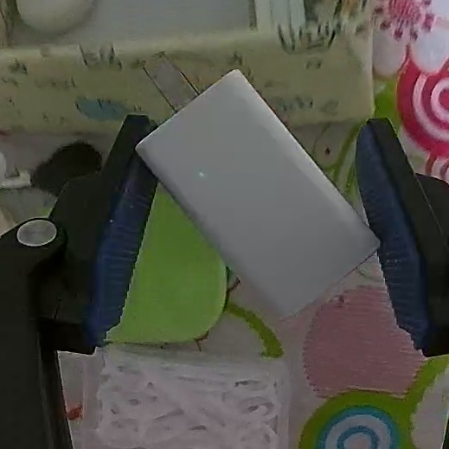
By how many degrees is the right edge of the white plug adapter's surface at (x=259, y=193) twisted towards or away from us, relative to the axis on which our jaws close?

3° towards us

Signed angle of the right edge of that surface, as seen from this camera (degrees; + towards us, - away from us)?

2

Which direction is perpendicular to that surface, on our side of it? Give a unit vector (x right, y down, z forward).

[-0.11, 0.10, -0.99]

